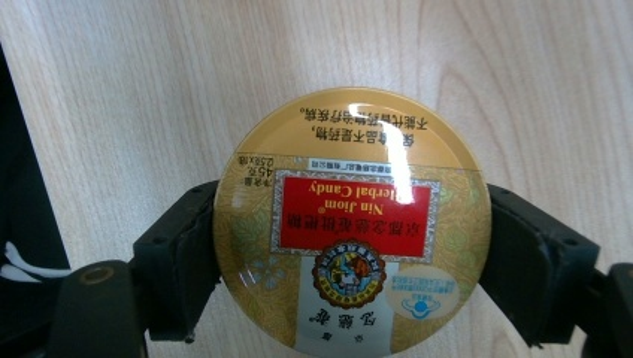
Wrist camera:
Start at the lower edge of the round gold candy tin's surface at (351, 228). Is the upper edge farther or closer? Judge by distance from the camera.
Closer
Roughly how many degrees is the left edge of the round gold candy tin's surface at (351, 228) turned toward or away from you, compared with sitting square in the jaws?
1 degree away
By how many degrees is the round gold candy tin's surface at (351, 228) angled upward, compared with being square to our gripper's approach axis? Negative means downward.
14
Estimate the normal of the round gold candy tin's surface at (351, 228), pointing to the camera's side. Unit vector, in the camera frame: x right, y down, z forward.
(0.00, 0.07, -1.00)
